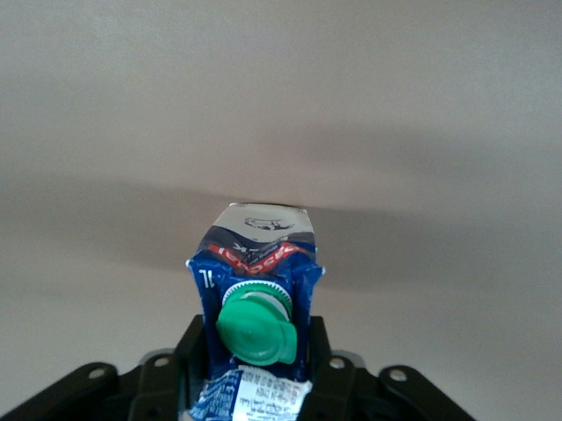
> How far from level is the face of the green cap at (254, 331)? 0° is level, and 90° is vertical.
17°
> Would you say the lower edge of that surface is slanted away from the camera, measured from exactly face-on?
yes
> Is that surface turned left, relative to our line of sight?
yes
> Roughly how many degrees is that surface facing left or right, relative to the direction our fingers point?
12° left
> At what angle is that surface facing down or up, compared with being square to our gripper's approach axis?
1° down
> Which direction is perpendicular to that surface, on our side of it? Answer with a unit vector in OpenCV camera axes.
[-0.21, 0.13, -0.97]
